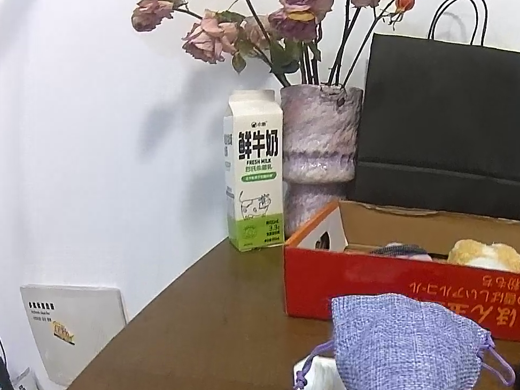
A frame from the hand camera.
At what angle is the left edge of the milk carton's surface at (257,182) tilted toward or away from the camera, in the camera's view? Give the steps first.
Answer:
Normal (right, down, forward): (0.28, 0.15, -0.95)
Result: 16° toward.
